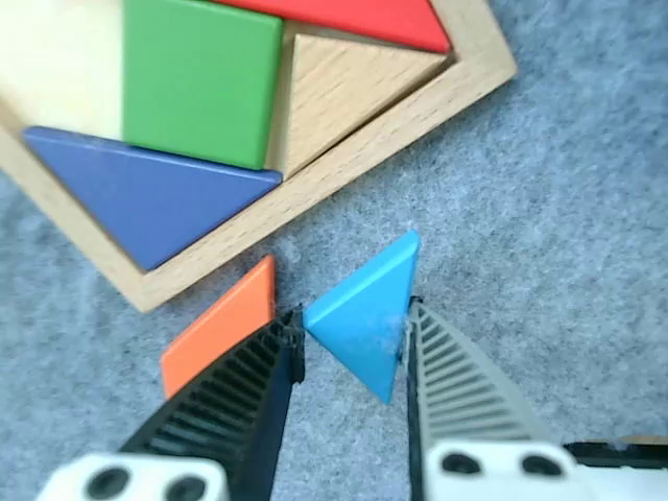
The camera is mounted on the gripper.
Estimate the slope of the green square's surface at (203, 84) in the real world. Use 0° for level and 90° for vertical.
1 degree
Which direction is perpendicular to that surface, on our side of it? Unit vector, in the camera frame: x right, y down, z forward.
x=-0.05, y=0.41, z=-0.91
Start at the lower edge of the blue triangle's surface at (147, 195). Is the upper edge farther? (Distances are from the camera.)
Nope
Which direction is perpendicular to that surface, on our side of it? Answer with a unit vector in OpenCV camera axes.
x=-0.05, y=0.42, z=-0.90
